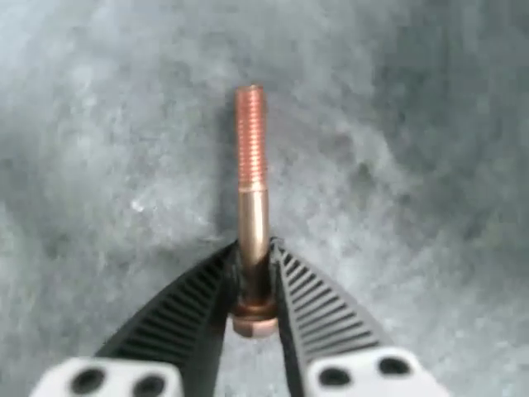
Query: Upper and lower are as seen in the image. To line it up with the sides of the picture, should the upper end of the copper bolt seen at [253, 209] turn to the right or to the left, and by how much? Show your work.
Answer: Ends: upper [250, 85]; lower [255, 335]
Result: Turn it 1 degree right
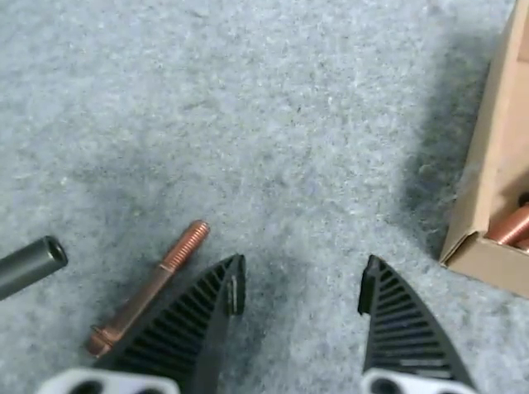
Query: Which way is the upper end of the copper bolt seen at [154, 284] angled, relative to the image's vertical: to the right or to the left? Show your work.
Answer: Ends: upper [205, 222]; lower [94, 356]
Result: Right
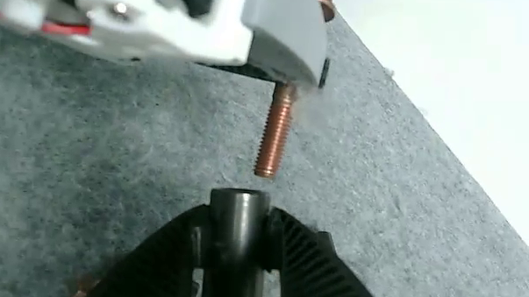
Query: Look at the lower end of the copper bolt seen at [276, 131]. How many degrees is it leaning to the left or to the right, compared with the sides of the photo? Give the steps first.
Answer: Ends: lower [264, 177]; upper [287, 84]
Result: 14 degrees left
